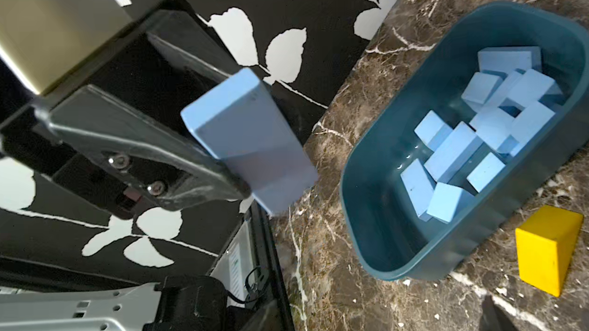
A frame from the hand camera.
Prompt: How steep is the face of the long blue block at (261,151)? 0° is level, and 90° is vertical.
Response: 81 degrees

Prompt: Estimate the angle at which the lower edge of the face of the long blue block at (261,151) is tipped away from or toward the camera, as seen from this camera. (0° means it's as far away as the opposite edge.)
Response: 32 degrees away

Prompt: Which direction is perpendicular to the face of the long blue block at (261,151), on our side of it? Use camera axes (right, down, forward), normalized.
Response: x=0.30, y=0.55, z=-0.78

